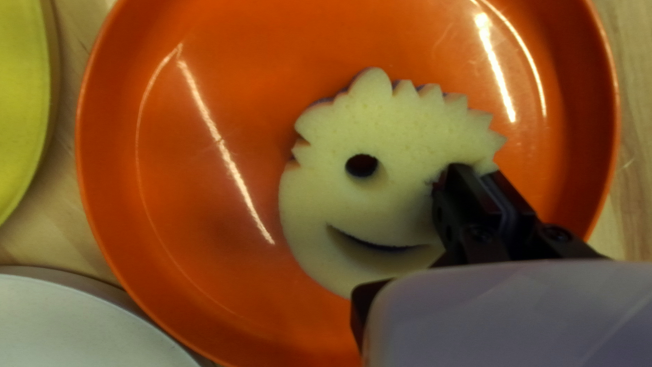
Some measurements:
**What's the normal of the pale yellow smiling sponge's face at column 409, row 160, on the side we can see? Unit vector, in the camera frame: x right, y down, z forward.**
(-0.10, 0.37, -0.92)

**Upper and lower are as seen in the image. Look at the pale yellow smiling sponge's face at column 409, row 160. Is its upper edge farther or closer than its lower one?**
Closer

